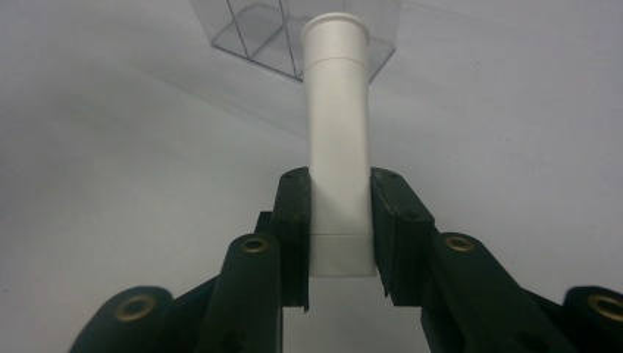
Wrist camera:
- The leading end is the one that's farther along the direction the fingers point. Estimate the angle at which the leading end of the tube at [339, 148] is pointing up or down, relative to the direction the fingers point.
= up by 63°
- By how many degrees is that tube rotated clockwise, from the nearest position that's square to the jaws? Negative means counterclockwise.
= -3
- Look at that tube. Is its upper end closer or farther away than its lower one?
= farther away
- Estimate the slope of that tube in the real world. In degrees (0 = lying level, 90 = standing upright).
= 21°
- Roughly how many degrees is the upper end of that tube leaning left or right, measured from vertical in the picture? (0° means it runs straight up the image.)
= left by 3°
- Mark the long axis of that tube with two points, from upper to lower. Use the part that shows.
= [331, 12] and [345, 275]
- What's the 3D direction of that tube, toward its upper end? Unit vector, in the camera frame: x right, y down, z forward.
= [-0.04, -0.99, 0.15]
